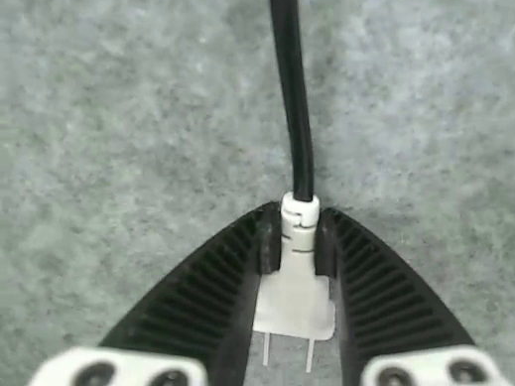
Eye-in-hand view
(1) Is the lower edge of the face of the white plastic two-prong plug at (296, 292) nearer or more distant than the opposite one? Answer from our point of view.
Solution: More distant
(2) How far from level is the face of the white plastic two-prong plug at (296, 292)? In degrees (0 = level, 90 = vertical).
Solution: 3 degrees
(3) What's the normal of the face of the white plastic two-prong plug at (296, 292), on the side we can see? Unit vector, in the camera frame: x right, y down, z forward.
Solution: [-0.12, 0.51, -0.85]
